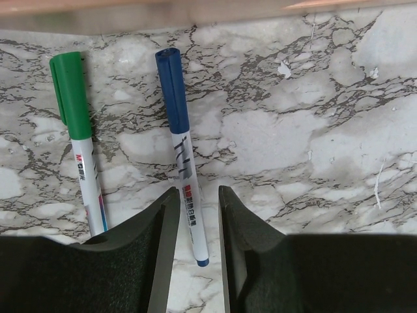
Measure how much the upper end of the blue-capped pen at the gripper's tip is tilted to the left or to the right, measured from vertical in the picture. Left by 9°
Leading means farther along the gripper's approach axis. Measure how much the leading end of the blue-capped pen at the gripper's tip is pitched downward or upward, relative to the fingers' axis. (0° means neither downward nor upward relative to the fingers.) Up by 67°
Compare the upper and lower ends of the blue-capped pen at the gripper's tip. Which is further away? Lower
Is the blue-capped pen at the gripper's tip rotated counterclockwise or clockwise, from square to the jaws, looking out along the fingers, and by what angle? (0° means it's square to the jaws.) CCW by 6°
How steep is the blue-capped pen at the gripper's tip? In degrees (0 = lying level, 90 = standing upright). 2°
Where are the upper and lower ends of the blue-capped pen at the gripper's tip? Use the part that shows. (166,48) and (202,267)
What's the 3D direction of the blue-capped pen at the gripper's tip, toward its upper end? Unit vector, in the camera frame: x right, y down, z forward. x=-0.10, y=-0.89, z=-0.44
